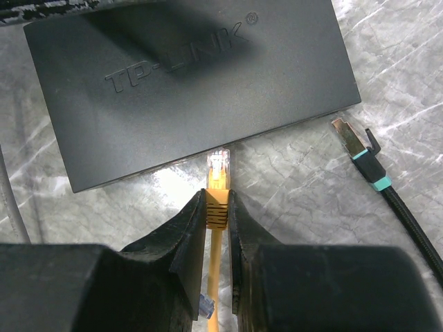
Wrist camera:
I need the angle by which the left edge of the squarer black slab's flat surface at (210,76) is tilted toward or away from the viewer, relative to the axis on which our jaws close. Away from the viewer by 7 degrees
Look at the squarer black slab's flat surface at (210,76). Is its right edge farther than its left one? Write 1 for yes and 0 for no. 0
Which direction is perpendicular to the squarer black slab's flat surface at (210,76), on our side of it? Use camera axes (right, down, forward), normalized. (-0.16, 0.07, -0.98)
